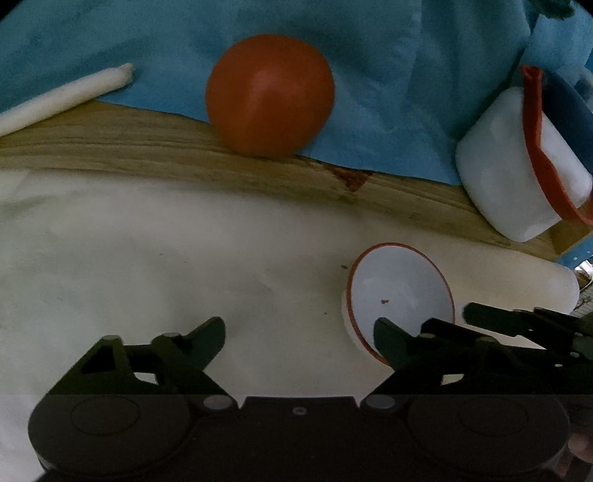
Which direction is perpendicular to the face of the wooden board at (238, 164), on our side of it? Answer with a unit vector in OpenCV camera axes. [0.24, -0.42, -0.88]
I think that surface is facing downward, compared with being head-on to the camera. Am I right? no
